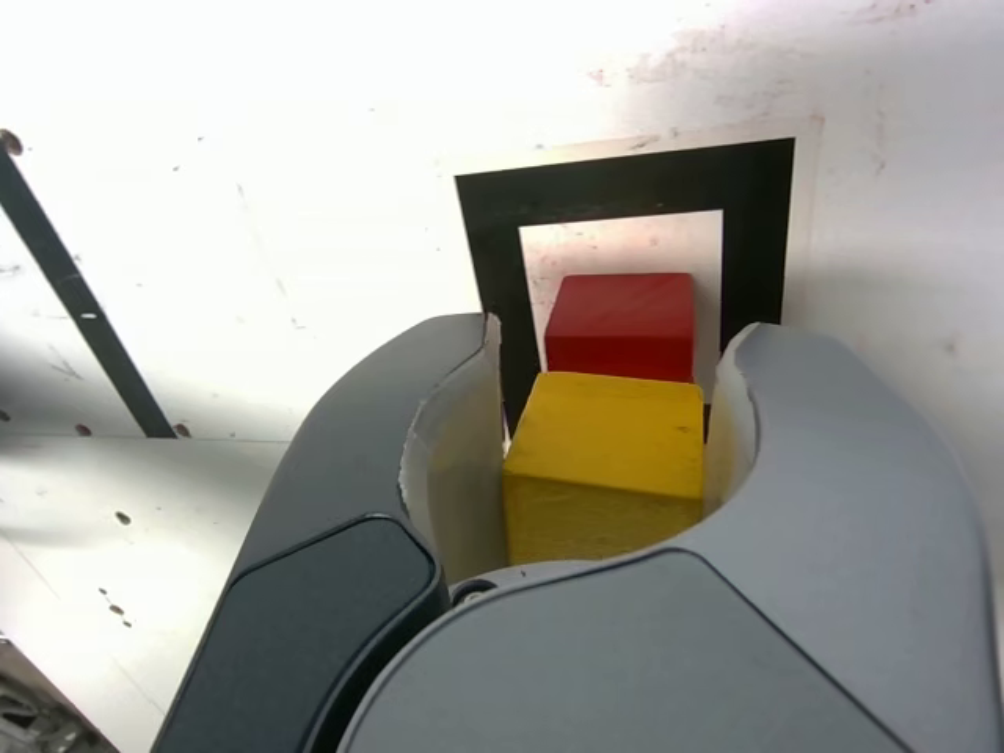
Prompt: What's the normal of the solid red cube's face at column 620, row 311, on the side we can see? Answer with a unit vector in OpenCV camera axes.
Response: x=-0.13, y=-0.83, z=-0.55

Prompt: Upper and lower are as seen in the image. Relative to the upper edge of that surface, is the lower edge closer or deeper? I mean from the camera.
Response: Closer.

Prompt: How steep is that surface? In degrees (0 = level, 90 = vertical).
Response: 90°.

